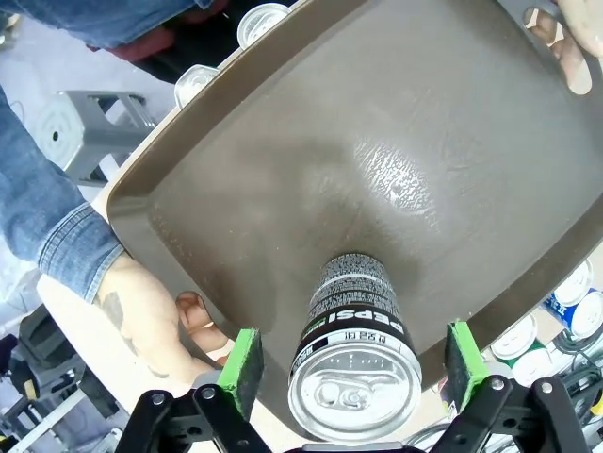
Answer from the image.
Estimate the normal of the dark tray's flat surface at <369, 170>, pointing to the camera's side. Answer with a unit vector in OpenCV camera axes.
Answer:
x=-0.13, y=0.20, z=-0.97
